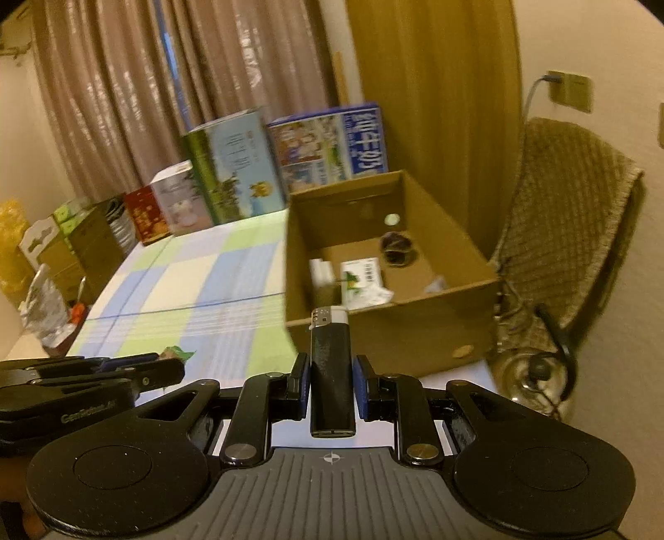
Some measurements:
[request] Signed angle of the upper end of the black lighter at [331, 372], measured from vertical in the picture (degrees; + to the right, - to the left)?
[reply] -1
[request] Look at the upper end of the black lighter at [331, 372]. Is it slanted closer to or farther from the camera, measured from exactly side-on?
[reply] farther from the camera
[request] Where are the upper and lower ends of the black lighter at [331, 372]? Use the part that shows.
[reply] [330, 306] and [332, 437]
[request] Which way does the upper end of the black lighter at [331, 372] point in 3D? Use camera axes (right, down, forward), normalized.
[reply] (-0.01, -0.77, 0.63)
